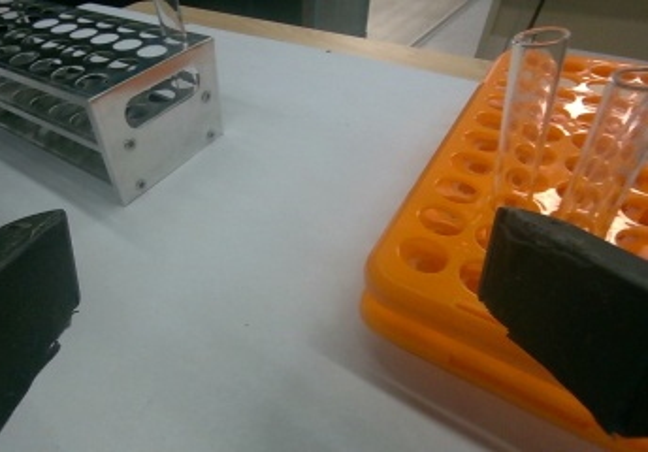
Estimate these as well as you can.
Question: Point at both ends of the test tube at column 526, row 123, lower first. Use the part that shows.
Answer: column 513, row 210 and column 540, row 28

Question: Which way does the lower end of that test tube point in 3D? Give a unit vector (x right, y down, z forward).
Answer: (0.23, 0.61, 0.76)

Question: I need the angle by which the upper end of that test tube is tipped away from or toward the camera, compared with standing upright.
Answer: 14 degrees toward the camera

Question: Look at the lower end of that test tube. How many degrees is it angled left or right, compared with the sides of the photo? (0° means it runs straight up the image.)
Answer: 8 degrees left

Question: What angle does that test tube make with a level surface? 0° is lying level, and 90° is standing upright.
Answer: 72 degrees

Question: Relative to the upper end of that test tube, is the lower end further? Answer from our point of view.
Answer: yes

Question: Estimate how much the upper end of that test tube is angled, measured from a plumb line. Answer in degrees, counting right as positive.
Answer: -12

